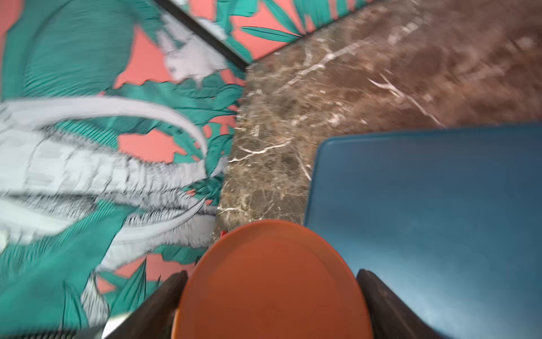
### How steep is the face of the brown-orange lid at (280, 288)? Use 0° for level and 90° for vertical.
43°

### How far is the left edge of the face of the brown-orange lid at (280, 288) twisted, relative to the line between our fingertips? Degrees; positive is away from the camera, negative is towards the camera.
0

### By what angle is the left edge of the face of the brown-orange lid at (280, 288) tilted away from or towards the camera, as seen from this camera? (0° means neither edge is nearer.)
3° towards the camera

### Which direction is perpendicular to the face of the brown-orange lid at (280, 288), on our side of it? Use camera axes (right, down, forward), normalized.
(0.00, -0.46, -0.89)

